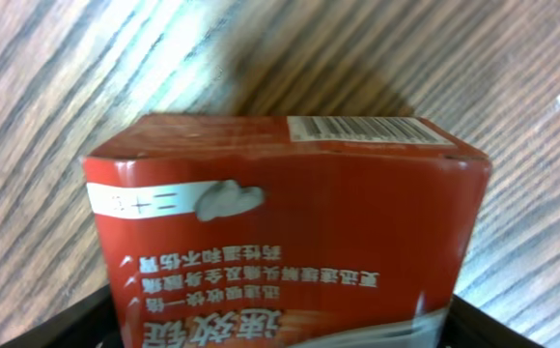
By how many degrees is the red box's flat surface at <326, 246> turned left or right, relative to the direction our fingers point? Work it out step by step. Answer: Normal (right, down, forward): (0.01, 0.36, -0.93)
Fingers: (-0.02, -0.42, 0.91)
Result: Left by 1°.
